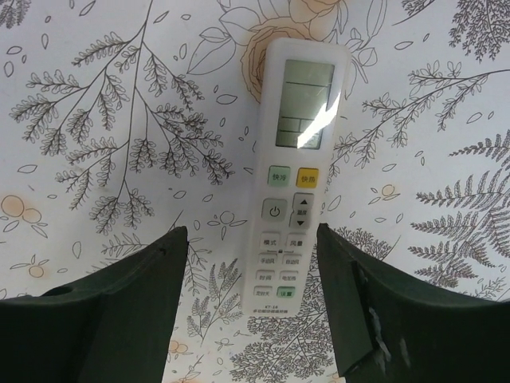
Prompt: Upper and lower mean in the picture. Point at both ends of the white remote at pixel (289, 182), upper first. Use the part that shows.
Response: (307, 40) and (271, 318)

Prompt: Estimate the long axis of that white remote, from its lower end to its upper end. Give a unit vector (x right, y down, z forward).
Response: x=0.08, y=-0.91, z=-0.40

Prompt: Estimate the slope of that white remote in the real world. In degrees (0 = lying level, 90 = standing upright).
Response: 1 degree.

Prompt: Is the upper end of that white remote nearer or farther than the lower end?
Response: Nearer.

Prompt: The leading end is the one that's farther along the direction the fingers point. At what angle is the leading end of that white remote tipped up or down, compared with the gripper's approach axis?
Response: 64 degrees up.

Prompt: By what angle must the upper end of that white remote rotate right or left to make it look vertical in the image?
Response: Turn it 7 degrees left.

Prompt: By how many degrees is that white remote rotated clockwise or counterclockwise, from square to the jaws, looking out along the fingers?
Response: 5 degrees clockwise.

